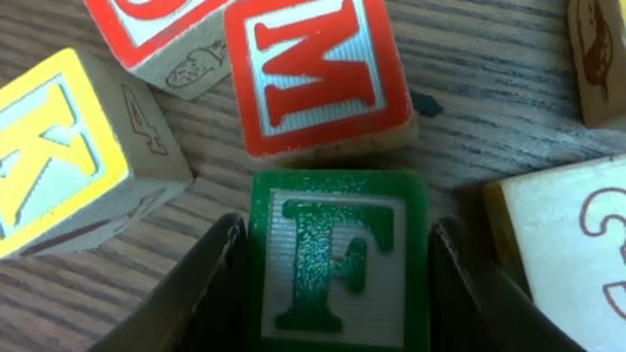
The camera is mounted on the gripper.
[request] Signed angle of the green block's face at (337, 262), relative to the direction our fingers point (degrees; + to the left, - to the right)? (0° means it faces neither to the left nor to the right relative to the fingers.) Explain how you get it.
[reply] Normal (right, down, forward): (-0.12, -0.12, -0.99)
Fingers: (0.04, -0.61, 0.79)
Result: 6
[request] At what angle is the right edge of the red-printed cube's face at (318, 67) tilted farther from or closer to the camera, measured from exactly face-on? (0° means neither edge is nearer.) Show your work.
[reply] Normal (right, down, forward): (-0.19, -0.03, -0.98)
Result: 10 deg closer to the camera
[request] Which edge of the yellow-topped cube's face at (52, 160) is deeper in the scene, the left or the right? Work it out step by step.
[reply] Normal (right, down, forward): (-0.18, -0.03, -0.98)
Result: the left edge
